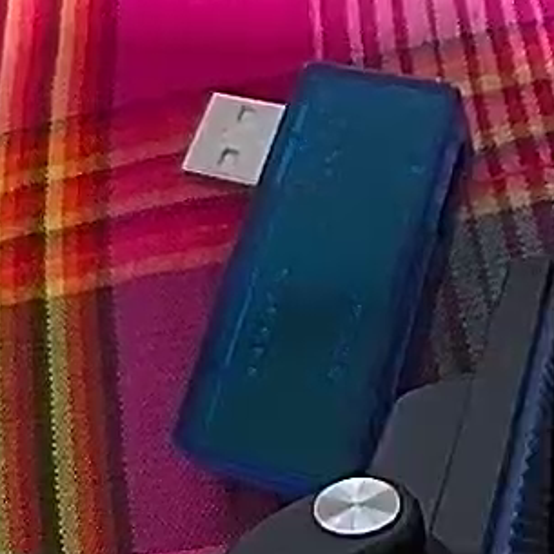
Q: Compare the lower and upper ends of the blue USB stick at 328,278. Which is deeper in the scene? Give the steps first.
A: Ends: lower 271,493; upper 392,64
Axis, upper to lower (right, down, forward): [-0.29, 0.91, -0.31]
Result: upper
